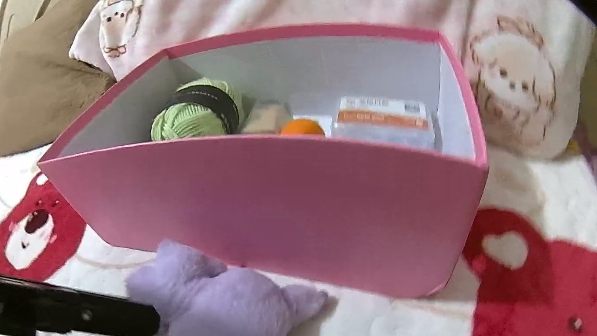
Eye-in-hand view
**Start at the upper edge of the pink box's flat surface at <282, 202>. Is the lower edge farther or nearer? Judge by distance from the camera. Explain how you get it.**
Normal (right, down, forward): [-0.27, 0.63, -0.73]
Result: farther

